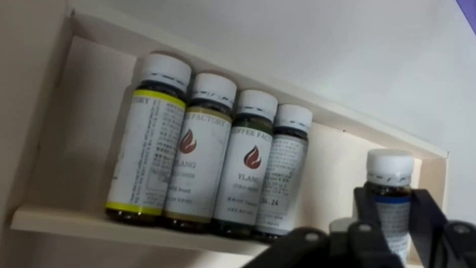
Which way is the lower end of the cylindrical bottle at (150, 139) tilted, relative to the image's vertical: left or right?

left

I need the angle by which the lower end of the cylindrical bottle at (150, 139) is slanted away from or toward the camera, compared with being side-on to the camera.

15° toward

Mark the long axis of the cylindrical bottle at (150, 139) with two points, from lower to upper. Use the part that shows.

(130, 223) and (170, 56)

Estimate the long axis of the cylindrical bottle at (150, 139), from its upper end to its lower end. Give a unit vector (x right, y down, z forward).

(-0.17, 0.94, -0.31)

